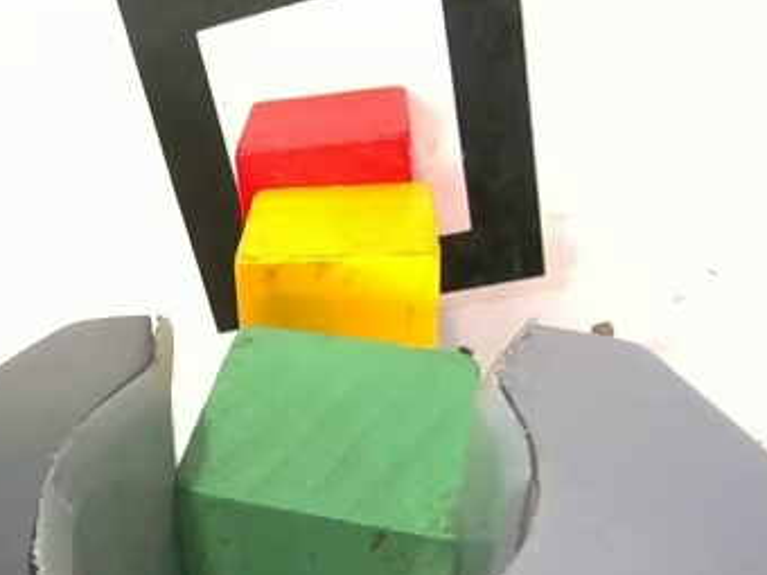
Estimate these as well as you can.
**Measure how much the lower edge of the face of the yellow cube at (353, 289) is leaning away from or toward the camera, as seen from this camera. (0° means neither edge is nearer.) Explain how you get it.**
Normal (right, down, forward): [-0.04, 0.42, -0.91]
Result: Away by 25°.

